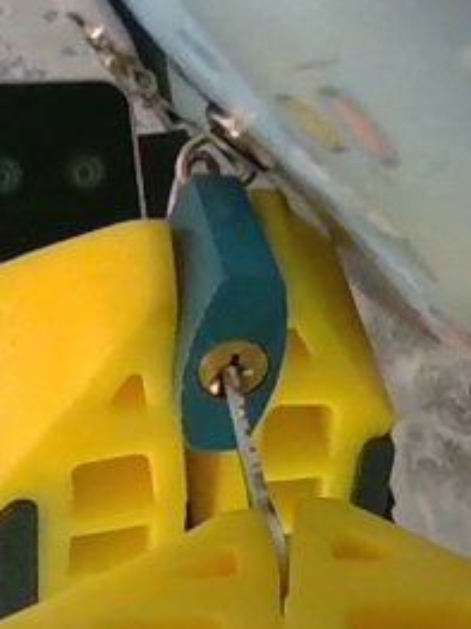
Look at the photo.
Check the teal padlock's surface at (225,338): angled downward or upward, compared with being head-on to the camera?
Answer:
downward
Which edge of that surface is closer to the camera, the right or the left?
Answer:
the left edge
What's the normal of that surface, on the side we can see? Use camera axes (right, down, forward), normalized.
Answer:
[0.13, 0.55, -0.83]
